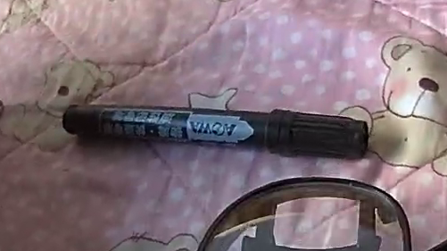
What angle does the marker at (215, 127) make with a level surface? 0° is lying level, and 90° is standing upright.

0°

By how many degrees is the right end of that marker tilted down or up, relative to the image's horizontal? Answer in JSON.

{"direction": "down", "degrees": 4}

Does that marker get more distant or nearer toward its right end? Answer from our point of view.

Nearer

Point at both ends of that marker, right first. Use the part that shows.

(367, 140) and (62, 121)

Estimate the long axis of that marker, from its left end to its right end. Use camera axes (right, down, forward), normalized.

[0.88, 0.06, -0.48]

